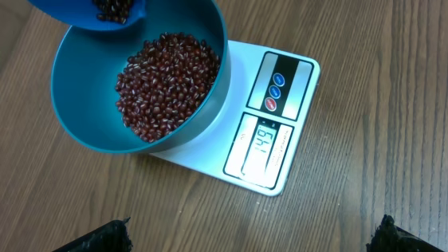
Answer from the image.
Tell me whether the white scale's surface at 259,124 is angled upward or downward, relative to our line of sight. upward
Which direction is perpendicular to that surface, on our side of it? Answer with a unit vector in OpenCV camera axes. (-0.25, -0.26, -0.93)
